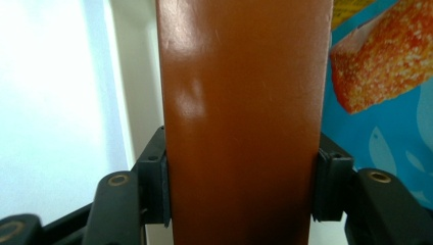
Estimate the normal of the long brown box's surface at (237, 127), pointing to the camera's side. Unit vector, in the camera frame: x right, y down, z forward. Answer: x=0.00, y=0.12, z=-0.99
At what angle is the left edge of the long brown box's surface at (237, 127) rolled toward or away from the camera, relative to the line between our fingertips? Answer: 0 deg
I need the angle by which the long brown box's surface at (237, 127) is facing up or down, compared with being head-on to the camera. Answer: 8 deg down
